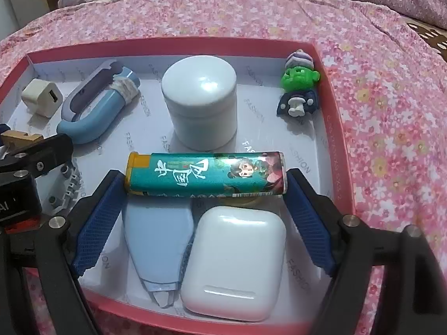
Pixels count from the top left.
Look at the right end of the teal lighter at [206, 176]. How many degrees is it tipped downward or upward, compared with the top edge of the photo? 0 deg
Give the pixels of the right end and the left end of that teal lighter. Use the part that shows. [287, 173] and [125, 173]
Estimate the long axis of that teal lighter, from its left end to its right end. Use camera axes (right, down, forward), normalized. [1.00, -0.01, 0.00]
